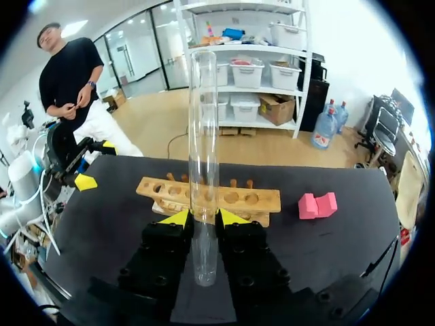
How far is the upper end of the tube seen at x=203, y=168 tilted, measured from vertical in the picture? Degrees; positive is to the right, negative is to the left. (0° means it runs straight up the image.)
0

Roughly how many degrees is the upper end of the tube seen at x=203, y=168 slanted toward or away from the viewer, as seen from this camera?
Away by 3°.

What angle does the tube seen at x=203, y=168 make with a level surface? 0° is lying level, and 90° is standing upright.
38°.

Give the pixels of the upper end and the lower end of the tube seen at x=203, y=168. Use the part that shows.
x=203, y=50 and x=205, y=286

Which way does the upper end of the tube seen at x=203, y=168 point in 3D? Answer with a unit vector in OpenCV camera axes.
x=-0.01, y=-1.00, z=0.07

